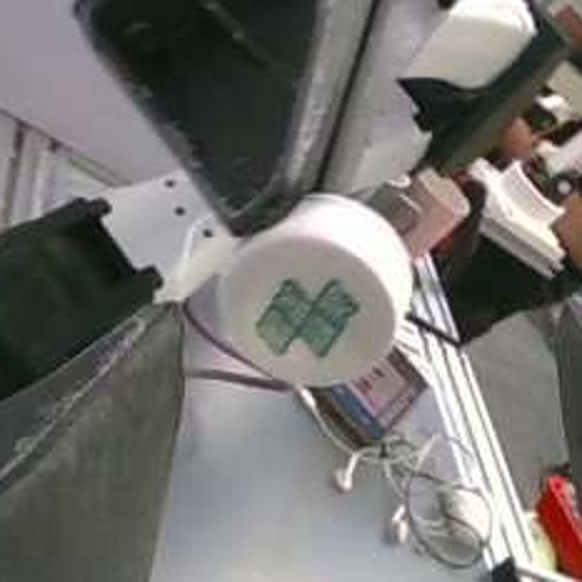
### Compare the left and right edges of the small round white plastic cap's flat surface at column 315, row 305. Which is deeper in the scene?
Left

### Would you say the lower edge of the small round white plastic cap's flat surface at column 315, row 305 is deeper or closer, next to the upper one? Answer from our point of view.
Deeper

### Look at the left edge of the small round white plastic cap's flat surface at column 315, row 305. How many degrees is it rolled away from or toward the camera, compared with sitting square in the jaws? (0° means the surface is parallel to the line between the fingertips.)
9° away

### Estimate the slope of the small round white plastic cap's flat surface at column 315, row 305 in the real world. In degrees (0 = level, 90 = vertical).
87°

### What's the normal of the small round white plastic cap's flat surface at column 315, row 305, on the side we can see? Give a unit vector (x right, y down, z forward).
x=-0.23, y=0.49, z=-0.84

